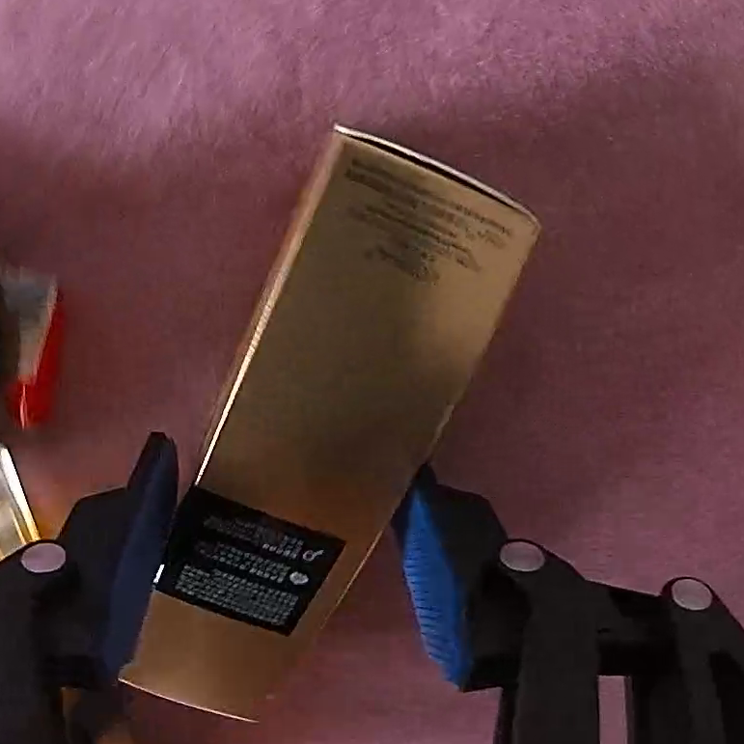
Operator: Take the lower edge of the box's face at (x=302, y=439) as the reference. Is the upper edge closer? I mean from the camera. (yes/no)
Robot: Yes.
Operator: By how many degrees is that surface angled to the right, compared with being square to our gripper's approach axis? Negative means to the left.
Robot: -3
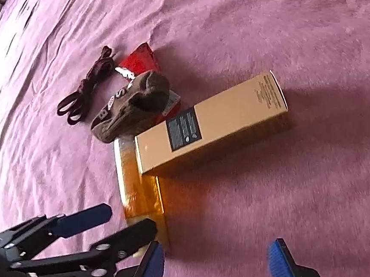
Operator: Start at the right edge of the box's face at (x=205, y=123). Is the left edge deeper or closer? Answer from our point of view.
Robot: Deeper.
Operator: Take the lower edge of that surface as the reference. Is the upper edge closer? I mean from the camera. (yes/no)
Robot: No.
